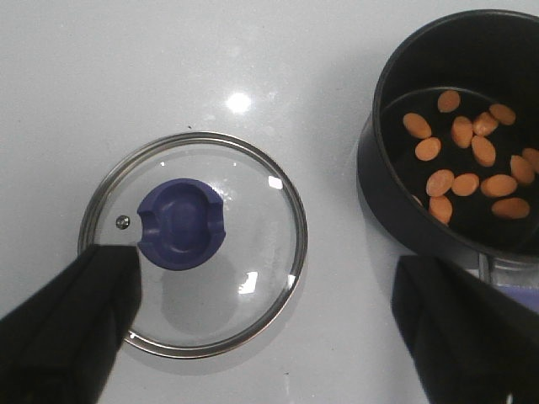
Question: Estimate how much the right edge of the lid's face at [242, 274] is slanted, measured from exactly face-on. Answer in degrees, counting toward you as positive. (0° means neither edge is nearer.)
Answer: 4

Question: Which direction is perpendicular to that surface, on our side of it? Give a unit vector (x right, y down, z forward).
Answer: (-0.01, -0.29, -0.96)

